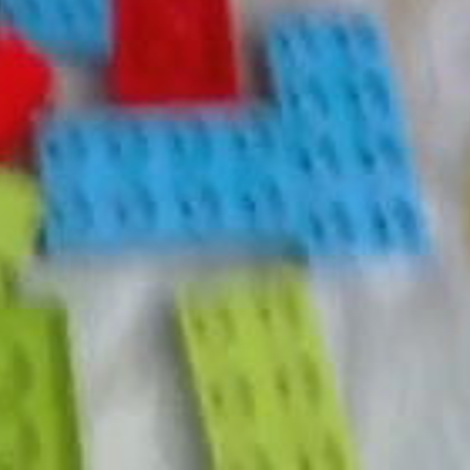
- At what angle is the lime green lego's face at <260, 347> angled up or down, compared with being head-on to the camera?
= 11° up.
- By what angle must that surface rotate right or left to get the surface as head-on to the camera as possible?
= Turn it 10° left.
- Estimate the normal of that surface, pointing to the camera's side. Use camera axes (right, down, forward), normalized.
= (0.16, -0.26, -0.95)
